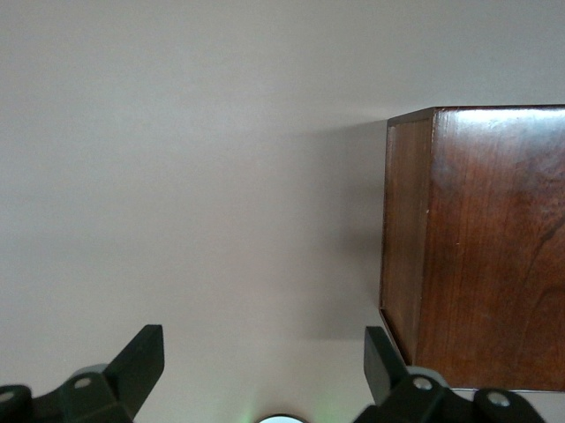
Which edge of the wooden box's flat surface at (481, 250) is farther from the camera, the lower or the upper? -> Lower
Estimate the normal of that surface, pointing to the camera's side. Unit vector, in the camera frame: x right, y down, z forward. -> x=-0.07, y=0.19, z=-0.98
